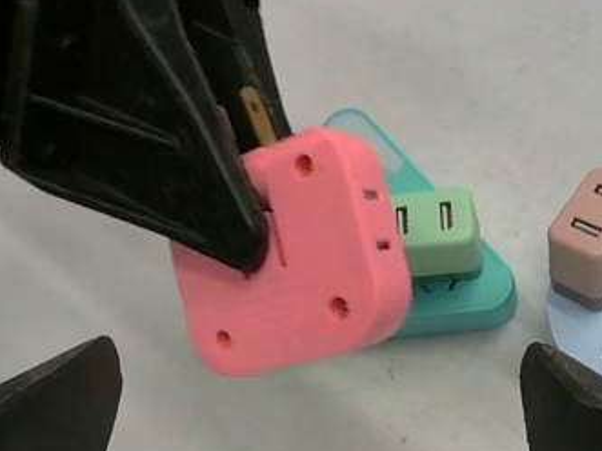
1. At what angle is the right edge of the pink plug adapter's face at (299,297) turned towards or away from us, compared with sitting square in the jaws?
towards us by 33 deg
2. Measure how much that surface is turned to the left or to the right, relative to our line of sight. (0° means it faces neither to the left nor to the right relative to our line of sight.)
to the left by 37 deg
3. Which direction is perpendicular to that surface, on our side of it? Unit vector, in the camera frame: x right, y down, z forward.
[-0.60, 0.02, -0.80]
